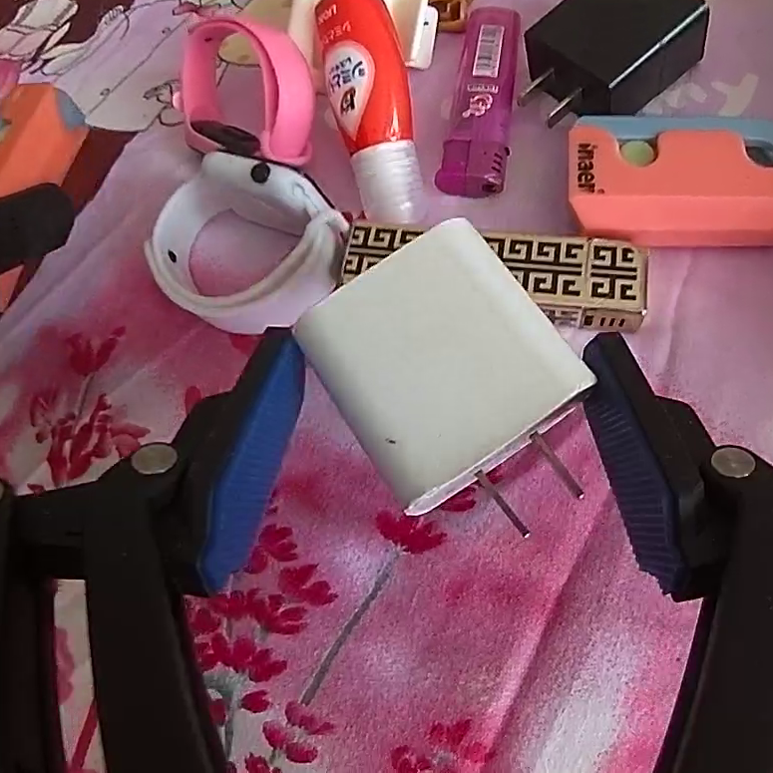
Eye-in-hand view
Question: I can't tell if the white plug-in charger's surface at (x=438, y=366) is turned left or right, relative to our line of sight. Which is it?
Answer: Left

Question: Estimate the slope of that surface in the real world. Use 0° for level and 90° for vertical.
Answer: 5 degrees

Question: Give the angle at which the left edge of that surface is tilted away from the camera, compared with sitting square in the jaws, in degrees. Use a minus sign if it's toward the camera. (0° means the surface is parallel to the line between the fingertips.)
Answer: 9

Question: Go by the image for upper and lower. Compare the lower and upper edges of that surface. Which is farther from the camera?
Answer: Upper

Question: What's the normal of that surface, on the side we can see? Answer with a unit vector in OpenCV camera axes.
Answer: (-0.23, -0.20, -0.95)

